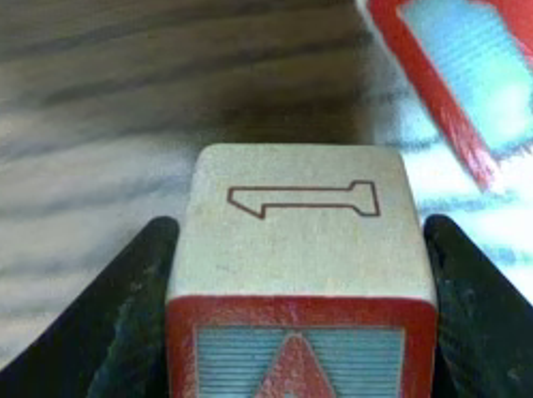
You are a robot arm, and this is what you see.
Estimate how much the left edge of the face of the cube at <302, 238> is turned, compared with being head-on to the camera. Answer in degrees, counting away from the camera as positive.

-4

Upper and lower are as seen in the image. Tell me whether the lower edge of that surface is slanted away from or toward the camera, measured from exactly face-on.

toward the camera

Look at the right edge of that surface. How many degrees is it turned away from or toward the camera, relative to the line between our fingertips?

1° away from the camera

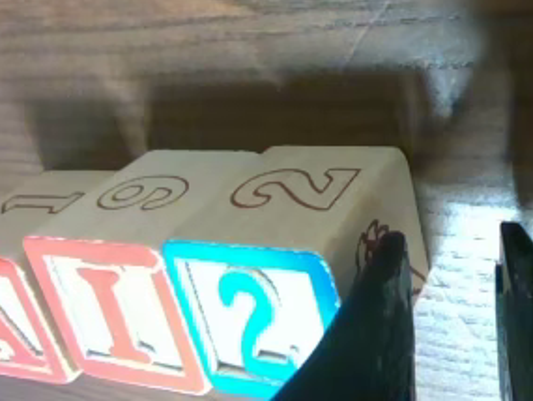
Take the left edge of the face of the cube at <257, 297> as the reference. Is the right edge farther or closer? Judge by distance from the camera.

closer

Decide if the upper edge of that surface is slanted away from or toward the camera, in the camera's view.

toward the camera

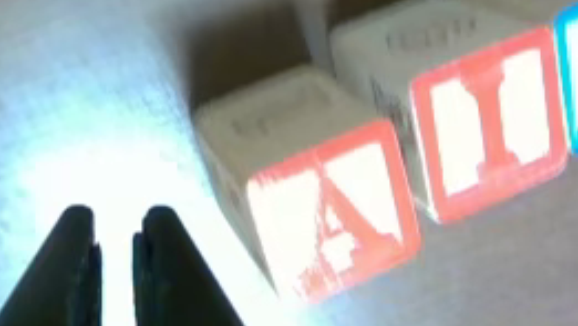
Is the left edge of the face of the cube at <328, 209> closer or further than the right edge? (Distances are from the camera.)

closer

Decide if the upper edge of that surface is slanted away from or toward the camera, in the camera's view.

toward the camera

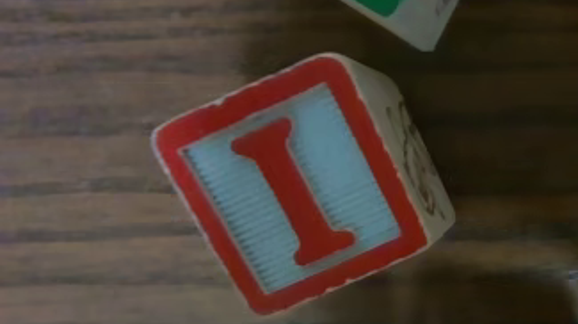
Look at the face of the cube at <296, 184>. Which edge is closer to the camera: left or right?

the right edge

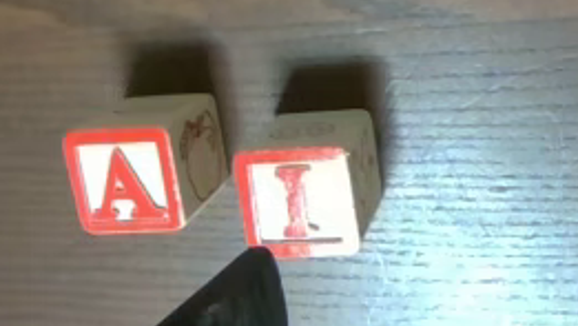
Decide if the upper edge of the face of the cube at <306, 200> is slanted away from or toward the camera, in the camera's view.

toward the camera

